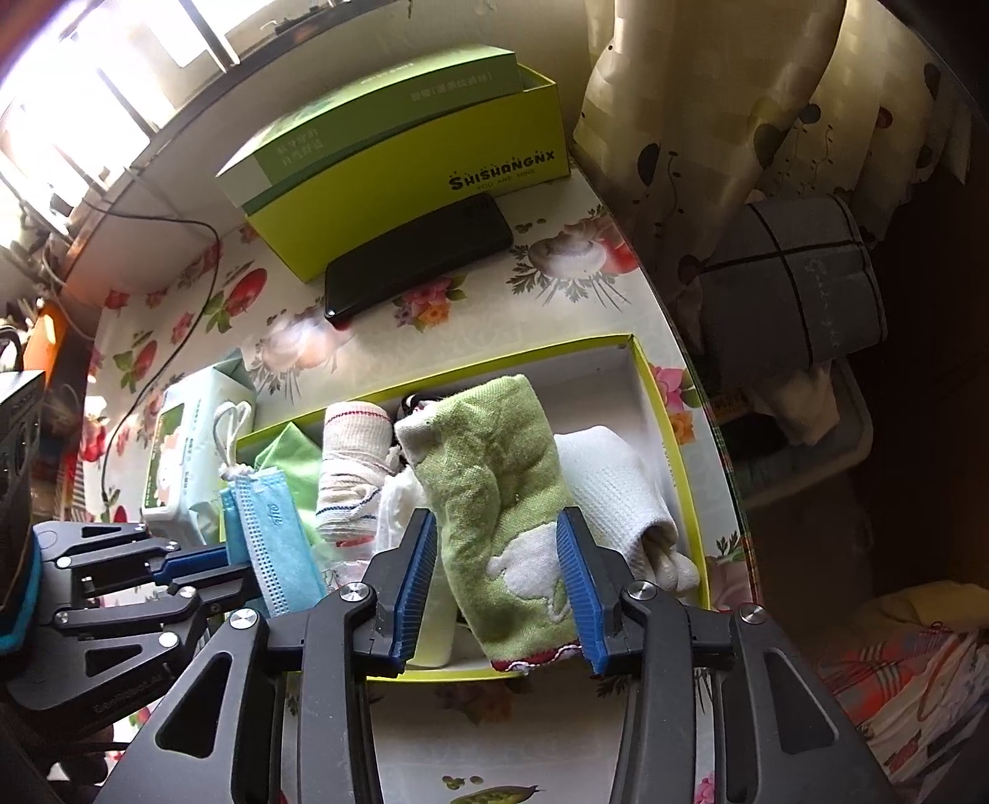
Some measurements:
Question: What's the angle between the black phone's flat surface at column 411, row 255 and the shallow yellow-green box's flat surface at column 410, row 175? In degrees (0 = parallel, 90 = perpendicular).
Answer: 90°

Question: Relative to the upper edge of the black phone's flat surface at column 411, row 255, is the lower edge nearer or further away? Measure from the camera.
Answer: Nearer

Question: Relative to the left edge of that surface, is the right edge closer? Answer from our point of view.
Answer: Yes

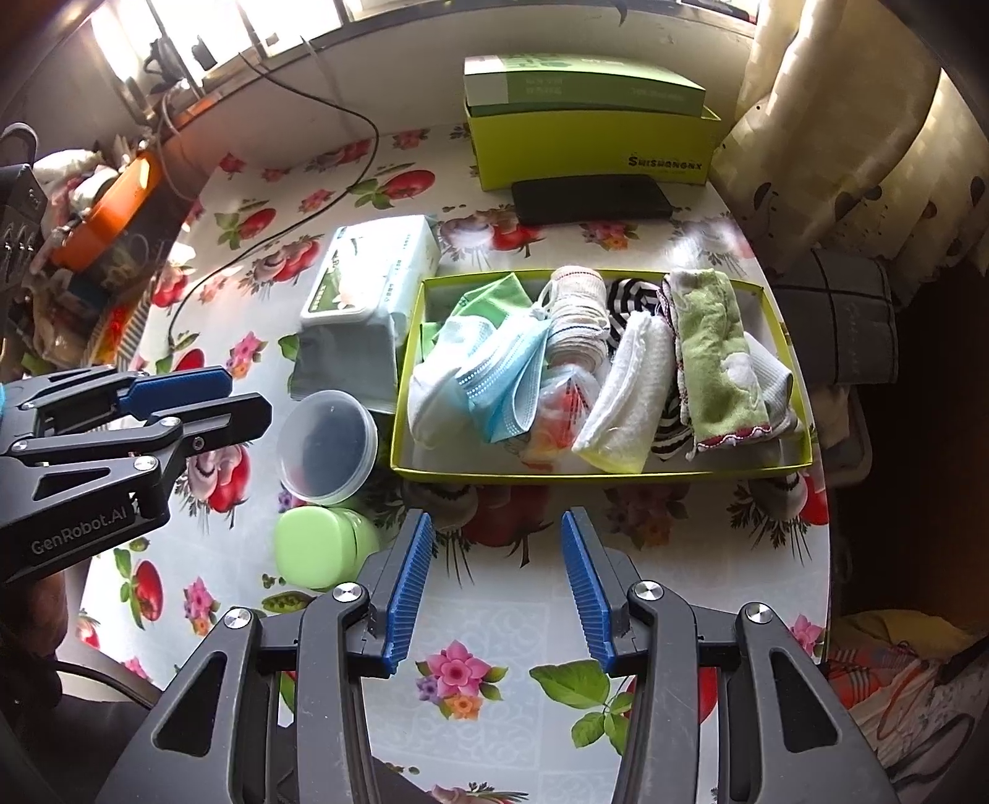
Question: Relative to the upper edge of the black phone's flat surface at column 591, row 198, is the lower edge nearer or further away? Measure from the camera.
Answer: Nearer

